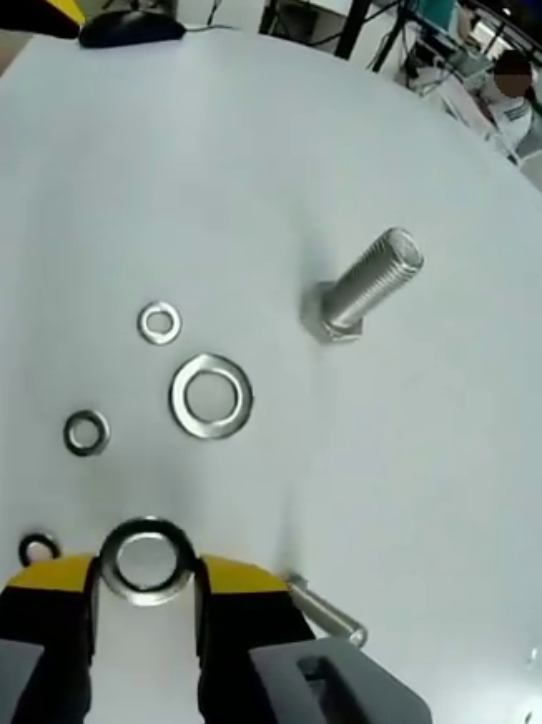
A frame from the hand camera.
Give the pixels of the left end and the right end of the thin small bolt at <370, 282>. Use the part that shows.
<322, 323> and <415, 240>

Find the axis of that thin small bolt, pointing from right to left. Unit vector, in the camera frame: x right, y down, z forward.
(-0.41, 0.33, 0.85)

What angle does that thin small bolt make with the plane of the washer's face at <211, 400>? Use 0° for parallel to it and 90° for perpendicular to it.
85°

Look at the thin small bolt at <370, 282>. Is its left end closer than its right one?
no

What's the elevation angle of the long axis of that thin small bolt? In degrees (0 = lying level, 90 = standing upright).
85°

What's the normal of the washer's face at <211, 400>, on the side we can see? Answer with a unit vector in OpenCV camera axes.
(0.36, -0.28, -0.89)

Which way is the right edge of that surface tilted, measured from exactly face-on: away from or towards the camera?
away

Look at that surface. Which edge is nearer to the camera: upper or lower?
lower

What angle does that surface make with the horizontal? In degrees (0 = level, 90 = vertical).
0°

